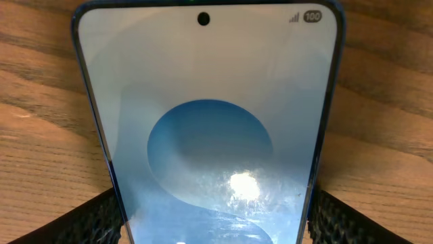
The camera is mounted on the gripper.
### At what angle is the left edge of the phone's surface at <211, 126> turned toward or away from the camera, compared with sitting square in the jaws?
2° away from the camera.

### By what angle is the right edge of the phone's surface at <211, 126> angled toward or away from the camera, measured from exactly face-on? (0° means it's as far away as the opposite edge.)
4° toward the camera.

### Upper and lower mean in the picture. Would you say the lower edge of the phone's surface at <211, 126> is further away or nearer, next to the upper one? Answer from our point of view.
Further away.

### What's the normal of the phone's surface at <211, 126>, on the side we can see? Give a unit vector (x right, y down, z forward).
(-0.05, 0.41, -0.91)

